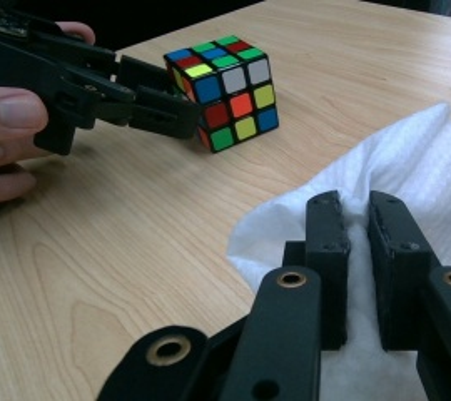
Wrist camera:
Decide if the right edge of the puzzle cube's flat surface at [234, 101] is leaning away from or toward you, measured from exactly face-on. Away.
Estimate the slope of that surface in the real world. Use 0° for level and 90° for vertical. 89 degrees.
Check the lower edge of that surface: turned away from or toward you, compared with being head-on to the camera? Away.
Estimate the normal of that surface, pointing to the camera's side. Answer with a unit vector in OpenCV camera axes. [0.42, 0.54, -0.73]
